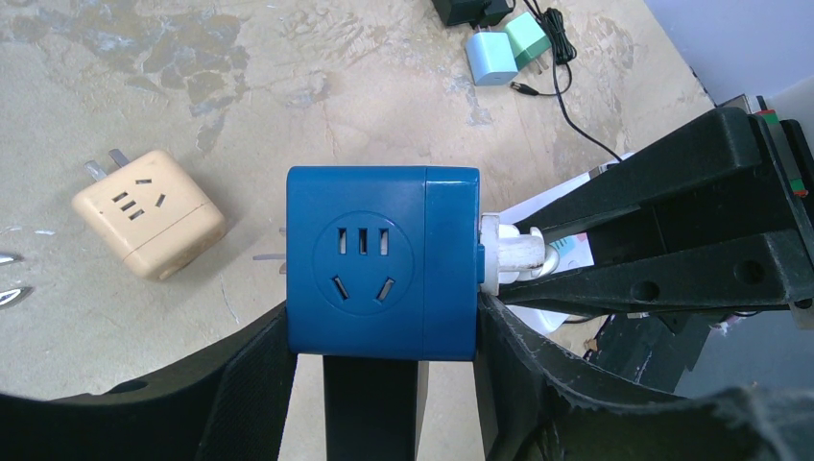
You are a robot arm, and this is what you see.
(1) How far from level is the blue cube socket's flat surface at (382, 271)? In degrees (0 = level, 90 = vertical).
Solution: 32 degrees
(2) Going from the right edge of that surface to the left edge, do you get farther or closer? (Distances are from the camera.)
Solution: farther
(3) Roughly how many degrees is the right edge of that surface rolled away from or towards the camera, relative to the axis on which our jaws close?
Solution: 6 degrees towards
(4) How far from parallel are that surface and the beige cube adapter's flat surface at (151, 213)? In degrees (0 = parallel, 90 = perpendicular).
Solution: 32 degrees
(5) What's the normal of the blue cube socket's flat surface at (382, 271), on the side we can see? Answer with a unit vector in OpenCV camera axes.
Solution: (-0.11, 0.02, -0.99)
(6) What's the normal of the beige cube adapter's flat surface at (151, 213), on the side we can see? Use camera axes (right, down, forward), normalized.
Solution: (0.39, -0.17, -0.90)
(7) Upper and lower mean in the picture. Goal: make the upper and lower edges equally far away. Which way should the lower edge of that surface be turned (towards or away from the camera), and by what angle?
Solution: turn it 12 degrees away from the camera
